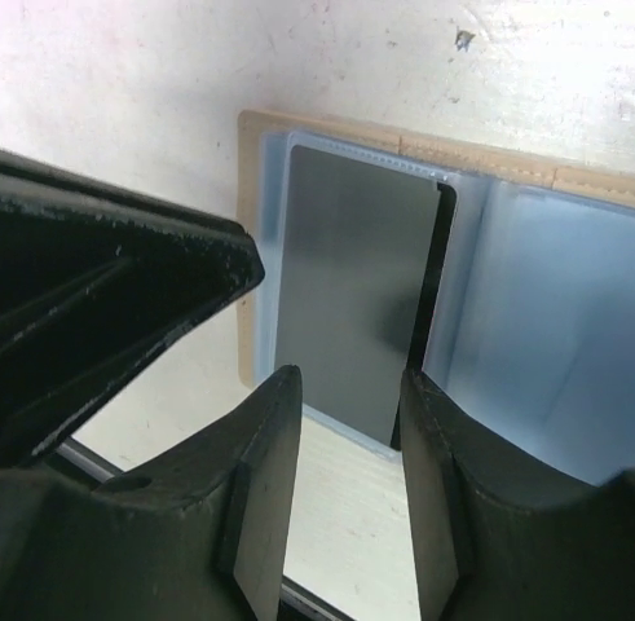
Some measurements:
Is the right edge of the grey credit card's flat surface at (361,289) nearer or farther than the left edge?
Nearer
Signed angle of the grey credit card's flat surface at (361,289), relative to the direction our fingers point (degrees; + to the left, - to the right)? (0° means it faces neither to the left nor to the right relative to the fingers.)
38
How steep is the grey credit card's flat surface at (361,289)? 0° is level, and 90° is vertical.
2 degrees
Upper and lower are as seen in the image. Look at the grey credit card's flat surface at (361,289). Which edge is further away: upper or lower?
The lower edge
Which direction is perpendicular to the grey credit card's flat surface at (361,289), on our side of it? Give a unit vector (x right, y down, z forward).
x=-0.62, y=0.29, z=-0.73
